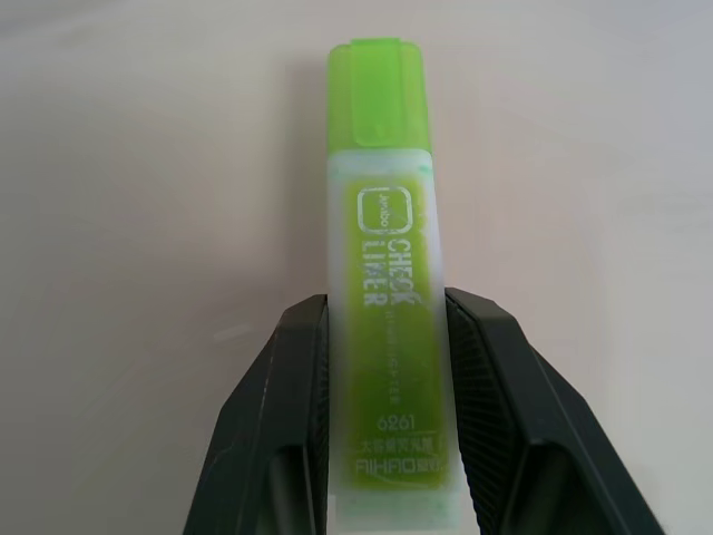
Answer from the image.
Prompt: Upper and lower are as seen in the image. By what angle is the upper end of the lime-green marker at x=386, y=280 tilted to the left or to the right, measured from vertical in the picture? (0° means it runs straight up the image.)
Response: 2 degrees left

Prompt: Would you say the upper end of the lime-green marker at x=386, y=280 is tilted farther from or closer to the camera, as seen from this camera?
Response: farther

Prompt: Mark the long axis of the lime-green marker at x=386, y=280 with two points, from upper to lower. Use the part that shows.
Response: x=378, y=38 and x=393, y=531

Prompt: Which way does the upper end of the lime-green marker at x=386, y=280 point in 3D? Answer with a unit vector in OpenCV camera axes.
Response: (-0.01, -0.96, 0.28)

